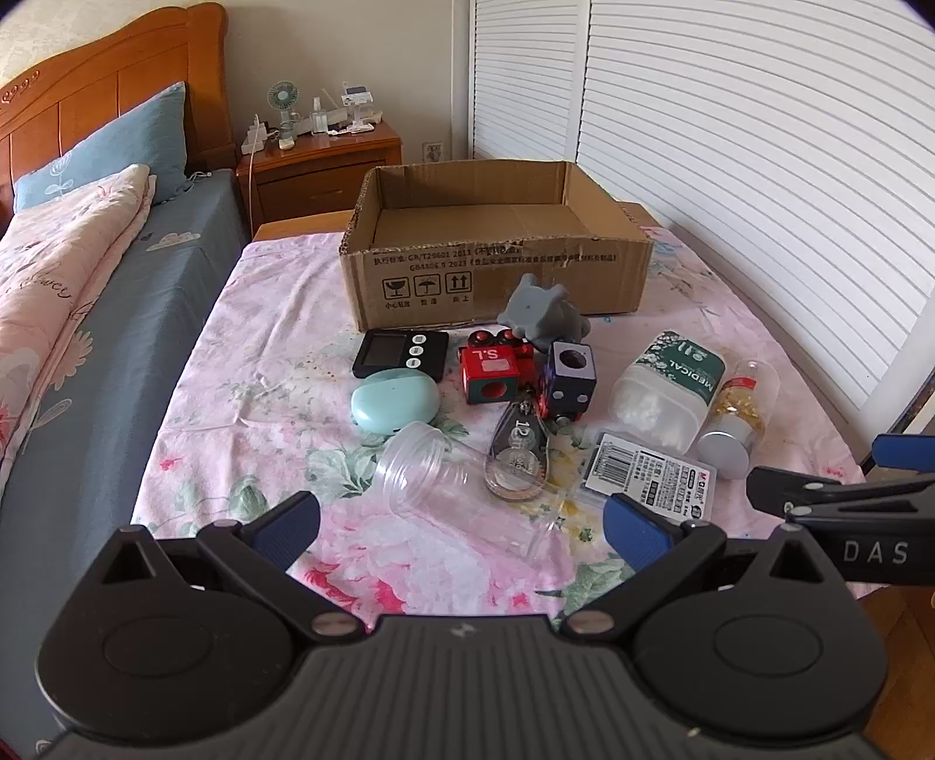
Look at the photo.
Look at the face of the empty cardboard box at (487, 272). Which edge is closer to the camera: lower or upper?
Upper.
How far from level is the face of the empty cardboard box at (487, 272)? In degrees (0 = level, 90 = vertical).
89 deg.
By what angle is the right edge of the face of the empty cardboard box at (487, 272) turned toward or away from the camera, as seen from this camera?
10 deg away.
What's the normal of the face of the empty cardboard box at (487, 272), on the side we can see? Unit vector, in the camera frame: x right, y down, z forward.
[0.11, 0.70, -0.71]
